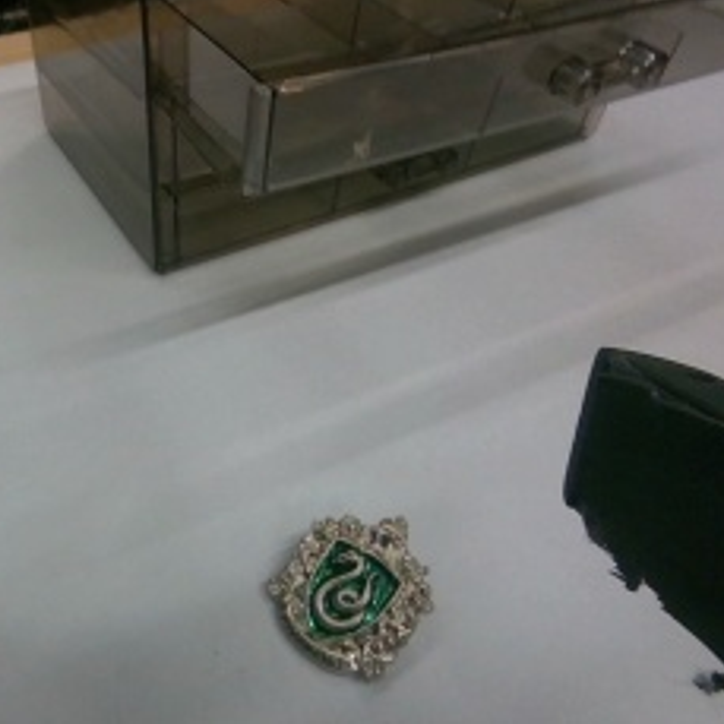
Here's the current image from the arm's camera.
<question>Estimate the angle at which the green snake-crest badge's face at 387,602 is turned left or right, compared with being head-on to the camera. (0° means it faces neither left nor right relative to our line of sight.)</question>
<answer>2° left</answer>
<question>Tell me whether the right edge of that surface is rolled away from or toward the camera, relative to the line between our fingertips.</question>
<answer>toward</answer>
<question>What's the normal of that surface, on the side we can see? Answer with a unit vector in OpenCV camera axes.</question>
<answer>(-0.08, -0.42, -0.90)</answer>
